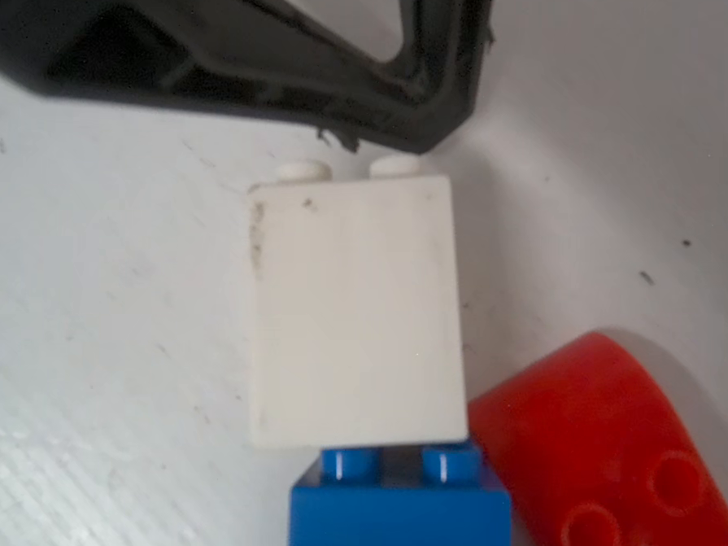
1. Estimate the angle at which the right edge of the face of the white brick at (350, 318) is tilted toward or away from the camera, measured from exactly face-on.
3 degrees toward
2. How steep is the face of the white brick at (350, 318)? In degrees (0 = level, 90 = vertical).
1 degree
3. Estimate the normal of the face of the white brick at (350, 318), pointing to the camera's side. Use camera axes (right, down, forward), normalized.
[-0.04, -0.19, -0.98]
